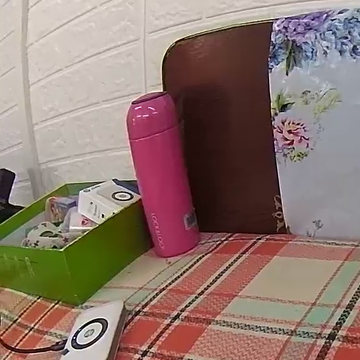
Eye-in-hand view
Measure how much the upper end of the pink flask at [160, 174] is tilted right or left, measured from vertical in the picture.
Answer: 10° left
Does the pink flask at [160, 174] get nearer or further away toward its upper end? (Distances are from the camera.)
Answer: nearer
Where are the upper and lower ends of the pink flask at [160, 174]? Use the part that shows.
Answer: [150, 93] and [178, 255]
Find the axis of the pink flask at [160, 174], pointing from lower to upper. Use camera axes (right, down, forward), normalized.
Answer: [-0.21, -0.94, -0.27]
